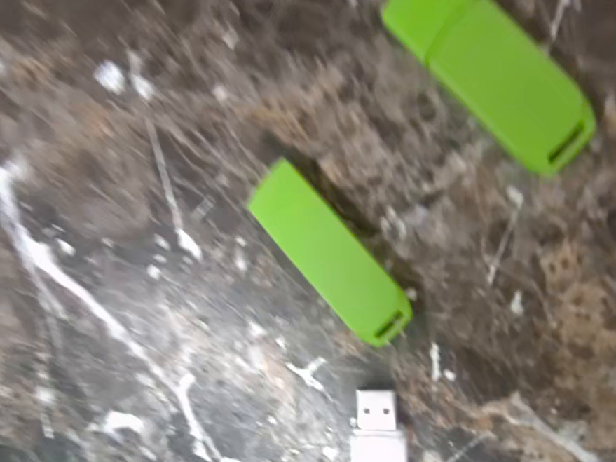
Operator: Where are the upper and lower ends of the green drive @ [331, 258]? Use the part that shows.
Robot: [263, 174] and [395, 338]
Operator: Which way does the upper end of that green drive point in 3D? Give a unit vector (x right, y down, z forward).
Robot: (-0.65, -0.73, 0.21)
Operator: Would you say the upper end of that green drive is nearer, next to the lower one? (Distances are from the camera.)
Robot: No
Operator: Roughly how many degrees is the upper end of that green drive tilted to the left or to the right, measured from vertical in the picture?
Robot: 39 deg to the left
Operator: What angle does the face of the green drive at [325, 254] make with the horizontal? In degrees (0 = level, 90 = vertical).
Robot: 1 deg
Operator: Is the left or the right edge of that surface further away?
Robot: The left edge
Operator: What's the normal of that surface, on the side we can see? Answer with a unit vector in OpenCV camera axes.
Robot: (-0.30, -0.02, -0.96)
